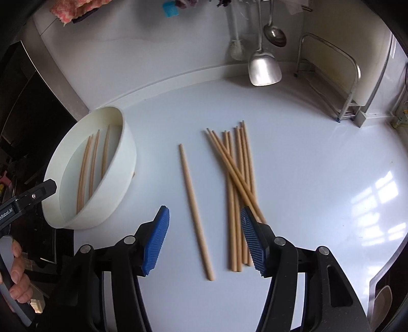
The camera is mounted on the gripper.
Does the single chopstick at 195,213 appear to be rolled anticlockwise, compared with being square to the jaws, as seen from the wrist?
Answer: yes
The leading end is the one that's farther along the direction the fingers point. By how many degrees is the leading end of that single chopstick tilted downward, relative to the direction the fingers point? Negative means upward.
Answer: -46
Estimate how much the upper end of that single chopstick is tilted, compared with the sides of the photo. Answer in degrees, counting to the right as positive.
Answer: -13
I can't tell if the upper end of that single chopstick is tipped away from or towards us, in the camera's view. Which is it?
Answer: away from us
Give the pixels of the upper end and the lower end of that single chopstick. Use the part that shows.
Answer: 180,143 and 211,281
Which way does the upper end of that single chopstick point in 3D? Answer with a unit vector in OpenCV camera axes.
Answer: x=-0.23, y=-0.83, z=0.52
